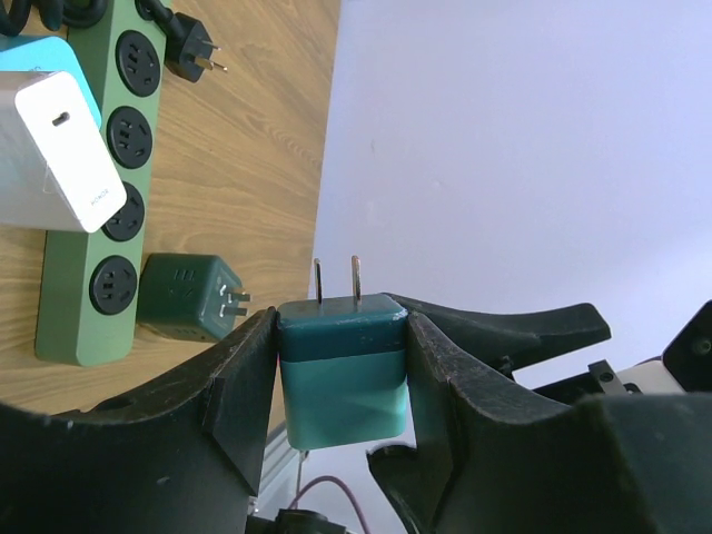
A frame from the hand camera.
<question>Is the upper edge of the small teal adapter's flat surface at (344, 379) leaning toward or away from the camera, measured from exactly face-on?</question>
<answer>Toward the camera</answer>
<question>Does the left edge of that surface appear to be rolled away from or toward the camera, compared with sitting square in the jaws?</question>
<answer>Toward the camera</answer>
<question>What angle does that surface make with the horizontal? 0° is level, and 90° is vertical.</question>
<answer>68°</answer>
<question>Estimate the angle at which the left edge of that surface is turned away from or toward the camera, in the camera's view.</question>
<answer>9° toward the camera</answer>
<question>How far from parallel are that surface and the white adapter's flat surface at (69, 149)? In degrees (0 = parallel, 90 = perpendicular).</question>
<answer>68°</answer>
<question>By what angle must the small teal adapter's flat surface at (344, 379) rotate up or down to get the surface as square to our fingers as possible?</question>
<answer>Turn it 40° down</answer>
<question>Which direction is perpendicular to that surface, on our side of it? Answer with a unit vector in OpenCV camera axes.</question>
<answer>x=0.16, y=0.17, z=-0.97</answer>
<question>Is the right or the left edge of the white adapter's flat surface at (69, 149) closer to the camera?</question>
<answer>The left edge</answer>
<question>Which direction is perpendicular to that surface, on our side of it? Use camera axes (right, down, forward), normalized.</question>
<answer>x=0.97, y=0.10, z=-0.20</answer>
